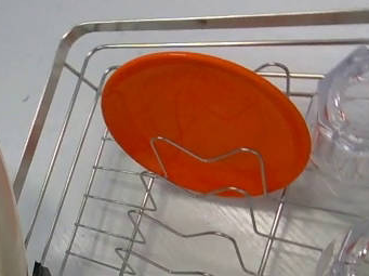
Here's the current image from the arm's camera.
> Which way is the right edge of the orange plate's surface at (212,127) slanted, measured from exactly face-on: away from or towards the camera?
Towards
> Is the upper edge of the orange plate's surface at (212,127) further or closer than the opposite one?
Closer
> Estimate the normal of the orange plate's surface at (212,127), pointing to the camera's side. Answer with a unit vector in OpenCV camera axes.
(-0.34, 0.73, -0.59)
